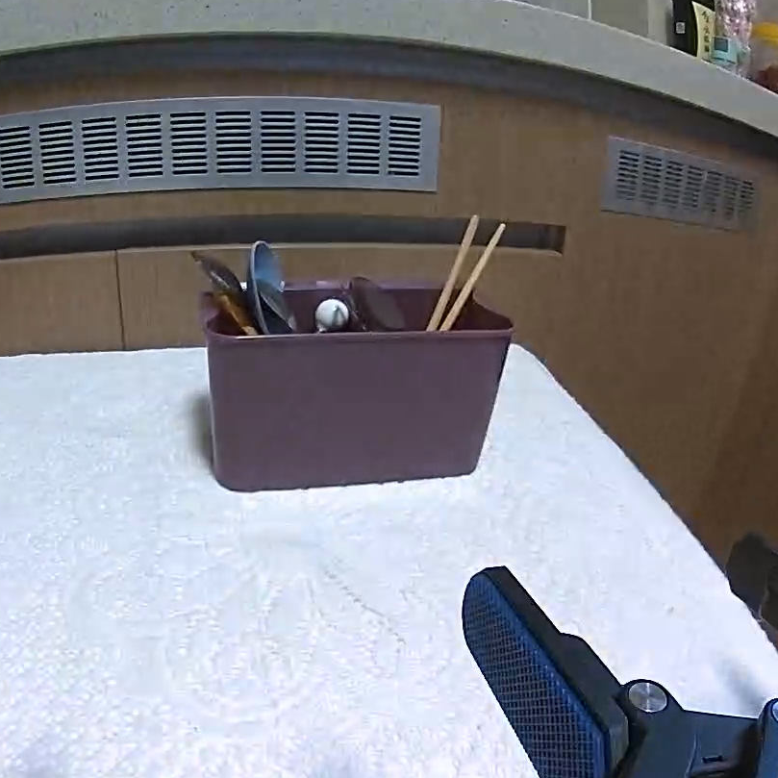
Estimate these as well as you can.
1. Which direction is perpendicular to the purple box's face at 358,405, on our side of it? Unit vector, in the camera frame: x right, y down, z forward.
[0.29, 0.50, -0.82]
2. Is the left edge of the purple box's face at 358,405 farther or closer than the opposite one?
Closer.
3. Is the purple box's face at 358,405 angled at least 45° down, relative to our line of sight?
No.
